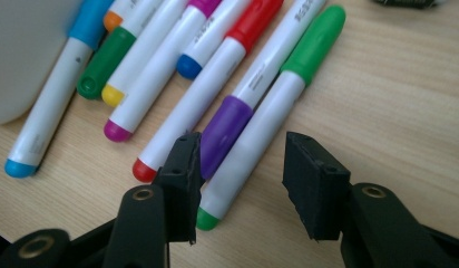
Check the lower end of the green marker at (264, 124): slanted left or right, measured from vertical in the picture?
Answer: Left
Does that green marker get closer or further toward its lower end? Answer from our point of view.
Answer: Closer
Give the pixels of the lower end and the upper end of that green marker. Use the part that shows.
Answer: (197, 226) and (340, 6)
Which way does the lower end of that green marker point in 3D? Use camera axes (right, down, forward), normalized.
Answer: [-0.55, 0.83, -0.12]
